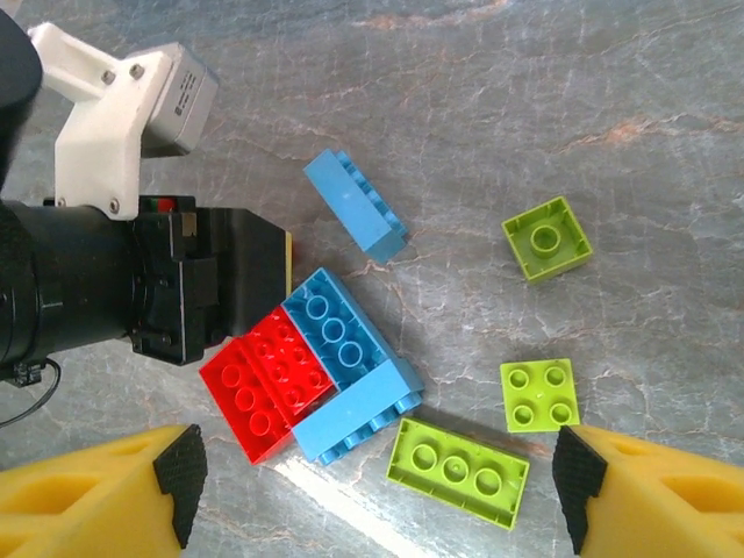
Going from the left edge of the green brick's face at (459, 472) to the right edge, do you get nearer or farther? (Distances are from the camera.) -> nearer
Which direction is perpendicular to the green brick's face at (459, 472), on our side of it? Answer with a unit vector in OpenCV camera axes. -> (-0.33, -0.14, -0.93)
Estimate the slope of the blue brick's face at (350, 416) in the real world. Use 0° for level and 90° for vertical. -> 1 deg
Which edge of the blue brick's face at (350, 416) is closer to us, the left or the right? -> right
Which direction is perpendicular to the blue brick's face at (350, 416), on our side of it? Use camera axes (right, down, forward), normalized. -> (-0.32, -0.16, -0.93)
